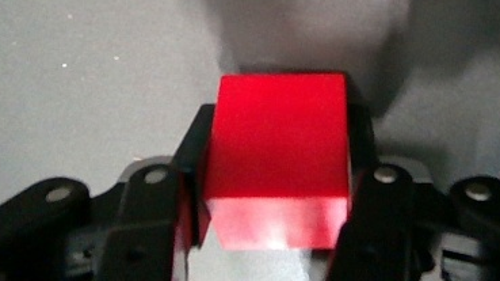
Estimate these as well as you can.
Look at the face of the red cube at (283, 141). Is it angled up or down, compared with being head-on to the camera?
Up

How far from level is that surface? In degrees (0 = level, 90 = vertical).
84 degrees

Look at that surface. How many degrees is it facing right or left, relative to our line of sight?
2 degrees left

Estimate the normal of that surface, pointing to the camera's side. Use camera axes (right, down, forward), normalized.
[-0.07, -0.46, -0.89]

